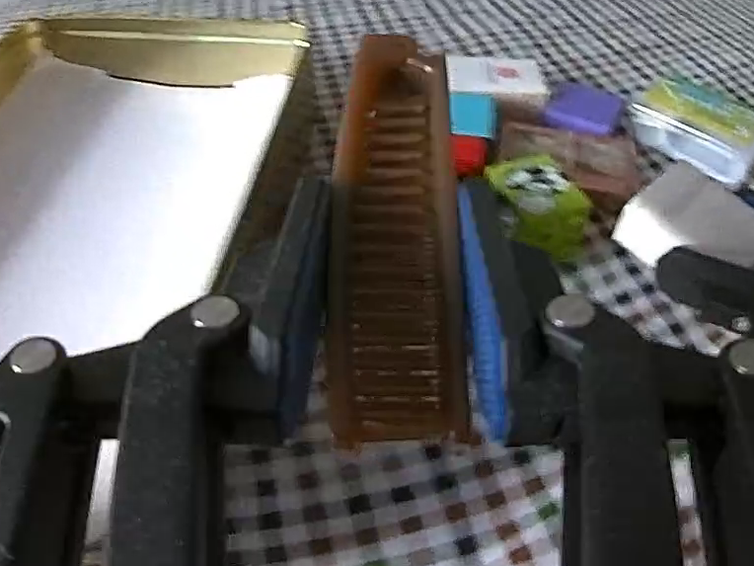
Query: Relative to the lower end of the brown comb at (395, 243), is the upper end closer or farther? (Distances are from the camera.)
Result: Farther
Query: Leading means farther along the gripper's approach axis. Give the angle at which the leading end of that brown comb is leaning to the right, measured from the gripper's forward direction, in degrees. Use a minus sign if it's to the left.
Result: -1
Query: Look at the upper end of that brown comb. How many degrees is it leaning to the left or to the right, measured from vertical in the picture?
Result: To the left by 1°
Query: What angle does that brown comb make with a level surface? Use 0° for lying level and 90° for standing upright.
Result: 17°
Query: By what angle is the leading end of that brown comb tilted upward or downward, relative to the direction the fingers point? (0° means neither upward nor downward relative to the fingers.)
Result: Upward by 29°
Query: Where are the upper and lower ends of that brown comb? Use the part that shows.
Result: (390, 34) and (399, 449)
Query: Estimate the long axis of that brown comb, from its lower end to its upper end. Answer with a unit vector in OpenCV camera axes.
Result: [0.00, -0.92, 0.39]
